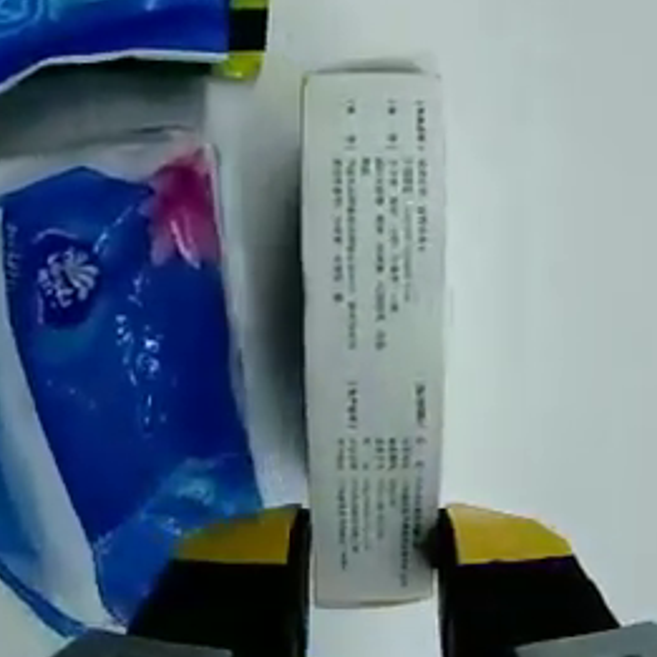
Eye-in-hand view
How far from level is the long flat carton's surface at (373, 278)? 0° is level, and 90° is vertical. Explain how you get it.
Normal (right, down, forward): (-0.03, 0.18, -0.98)
Up: (0.09, 0.16, -0.98)
Result: 7 degrees
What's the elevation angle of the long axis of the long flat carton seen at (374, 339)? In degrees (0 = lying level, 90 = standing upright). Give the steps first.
Ends: lower (374, 609); upper (374, 68)
Axis, upper to lower (right, down, forward): (0.01, 0.99, 0.17)
Up: (0.09, 0.16, -0.98)
Result: 0 degrees
